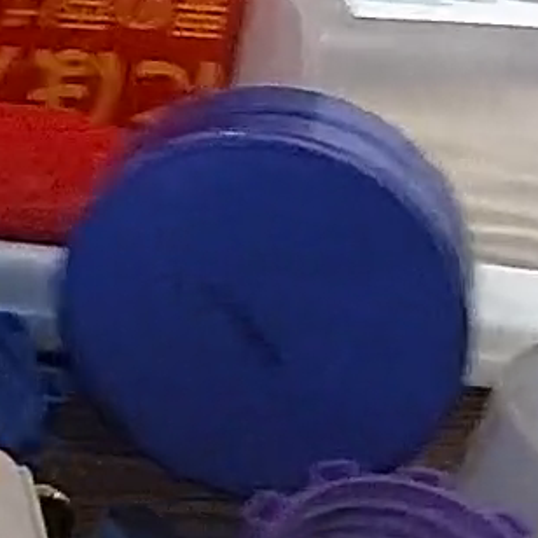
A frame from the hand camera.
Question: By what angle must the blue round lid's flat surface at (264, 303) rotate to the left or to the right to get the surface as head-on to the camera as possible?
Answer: Turn it left by 3 degrees

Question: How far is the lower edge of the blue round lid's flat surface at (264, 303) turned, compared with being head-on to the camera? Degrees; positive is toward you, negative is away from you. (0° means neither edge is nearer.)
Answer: -31

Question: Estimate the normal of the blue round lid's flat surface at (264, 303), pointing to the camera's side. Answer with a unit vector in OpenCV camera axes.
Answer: [0.05, 0.50, -0.87]

